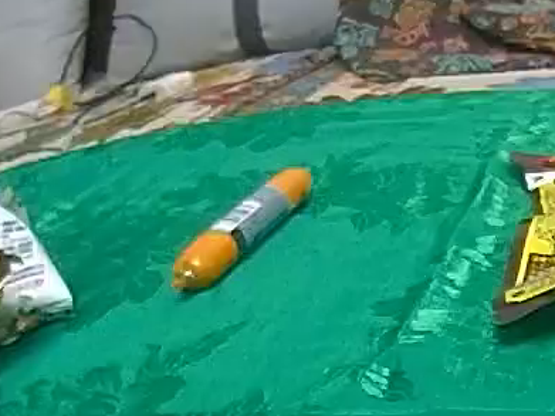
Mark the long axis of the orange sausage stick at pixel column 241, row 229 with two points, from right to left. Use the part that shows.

column 309, row 172 and column 176, row 288

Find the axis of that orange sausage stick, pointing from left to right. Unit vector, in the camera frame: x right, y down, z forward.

x=0.46, y=-0.41, z=0.79

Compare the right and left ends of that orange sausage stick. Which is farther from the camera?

the right end

